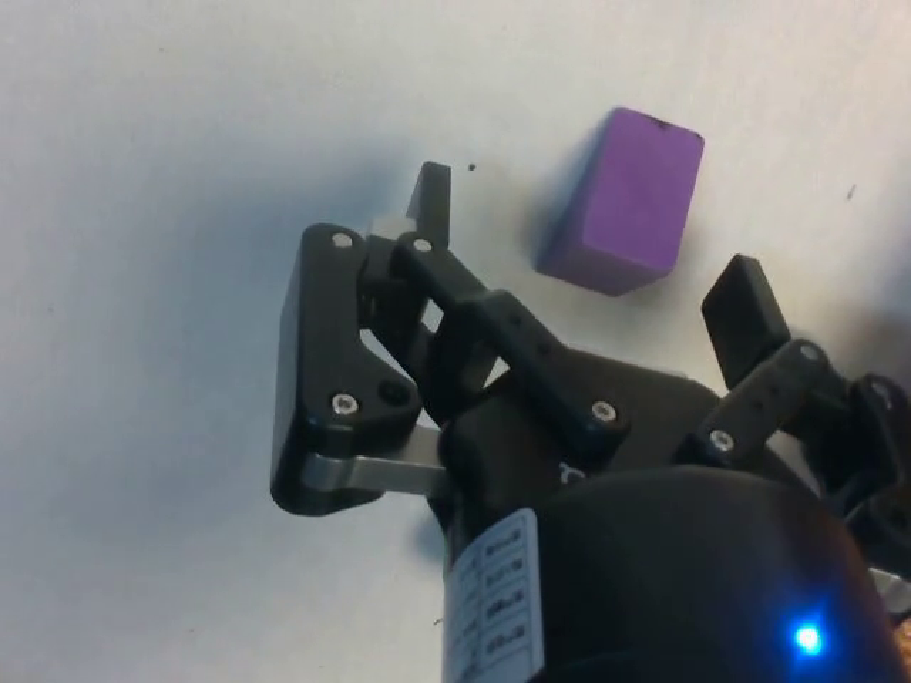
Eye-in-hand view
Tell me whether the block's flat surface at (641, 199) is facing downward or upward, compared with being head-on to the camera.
Up.
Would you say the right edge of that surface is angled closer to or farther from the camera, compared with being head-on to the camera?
Farther.
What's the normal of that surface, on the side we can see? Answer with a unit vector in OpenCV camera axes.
(0.18, -0.13, -0.98)
